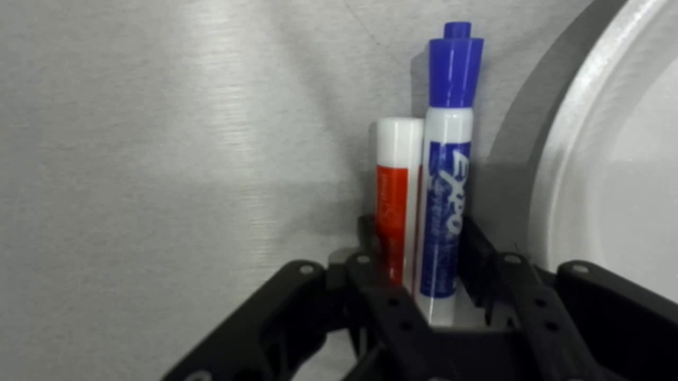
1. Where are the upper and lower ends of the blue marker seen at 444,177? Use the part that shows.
458,22 and 430,324
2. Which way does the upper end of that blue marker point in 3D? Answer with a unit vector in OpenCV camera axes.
(0.02, -0.97, -0.25)
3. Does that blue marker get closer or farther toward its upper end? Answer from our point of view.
Closer.
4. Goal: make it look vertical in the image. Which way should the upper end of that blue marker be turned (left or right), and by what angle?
Turn it 5 degrees left.
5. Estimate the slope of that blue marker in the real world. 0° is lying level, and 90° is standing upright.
3 degrees.
